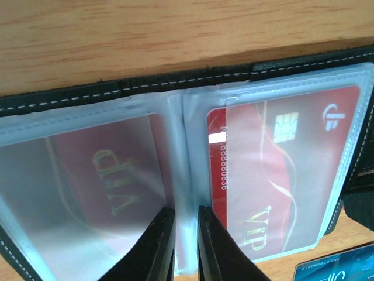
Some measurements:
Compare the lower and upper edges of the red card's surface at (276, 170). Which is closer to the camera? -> upper
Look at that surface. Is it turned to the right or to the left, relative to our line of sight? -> right
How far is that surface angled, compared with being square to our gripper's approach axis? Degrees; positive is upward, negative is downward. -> -1
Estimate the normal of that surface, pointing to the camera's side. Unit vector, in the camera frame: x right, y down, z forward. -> [0.23, 0.44, -0.87]
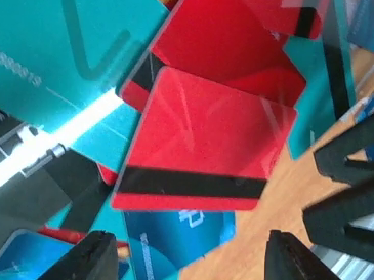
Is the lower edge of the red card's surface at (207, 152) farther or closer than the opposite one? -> farther
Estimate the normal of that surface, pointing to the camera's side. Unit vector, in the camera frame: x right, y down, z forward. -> [0.59, 0.40, -0.70]
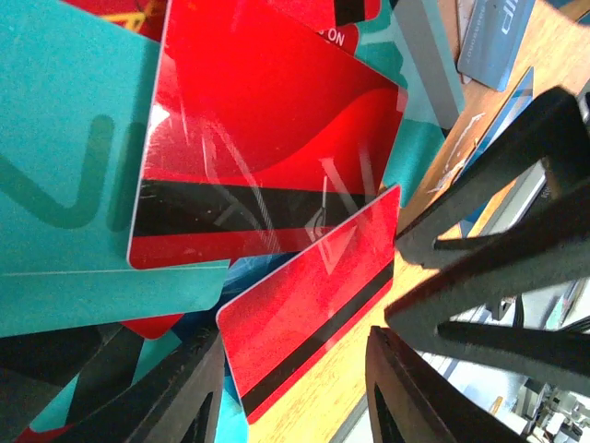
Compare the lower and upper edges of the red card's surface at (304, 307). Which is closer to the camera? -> upper
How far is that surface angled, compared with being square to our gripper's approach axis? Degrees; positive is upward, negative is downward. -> -3
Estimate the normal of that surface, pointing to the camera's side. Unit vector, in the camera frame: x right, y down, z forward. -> [0.69, 0.35, -0.63]
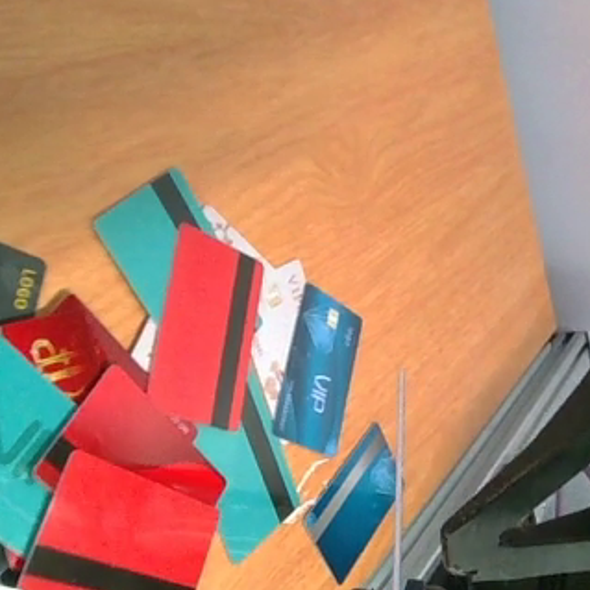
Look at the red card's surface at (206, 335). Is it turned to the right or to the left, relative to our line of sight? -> right
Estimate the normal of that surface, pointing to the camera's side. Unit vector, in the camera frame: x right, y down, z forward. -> [0.74, -0.10, -0.66]
